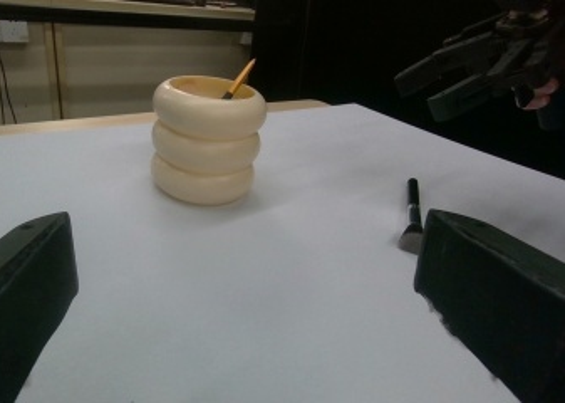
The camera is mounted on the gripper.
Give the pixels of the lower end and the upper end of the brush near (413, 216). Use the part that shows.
(411, 253) and (414, 178)
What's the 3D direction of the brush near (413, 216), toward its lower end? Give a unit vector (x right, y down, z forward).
[-0.30, 0.38, -0.88]
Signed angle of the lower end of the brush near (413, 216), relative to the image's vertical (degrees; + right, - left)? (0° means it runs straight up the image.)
-2
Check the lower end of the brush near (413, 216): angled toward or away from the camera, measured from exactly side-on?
toward
